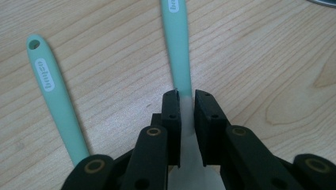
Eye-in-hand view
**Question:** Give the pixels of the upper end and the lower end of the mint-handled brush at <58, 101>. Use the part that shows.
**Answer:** <33, 34> and <81, 162>

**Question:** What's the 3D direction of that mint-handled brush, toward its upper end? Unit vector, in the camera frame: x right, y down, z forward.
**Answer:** [-0.43, -0.89, 0.14]

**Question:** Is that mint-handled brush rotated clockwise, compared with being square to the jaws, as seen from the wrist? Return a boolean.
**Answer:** False

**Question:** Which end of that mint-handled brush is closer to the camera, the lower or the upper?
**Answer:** The lower end

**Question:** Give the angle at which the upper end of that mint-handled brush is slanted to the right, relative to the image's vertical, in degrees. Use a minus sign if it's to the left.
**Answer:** -21

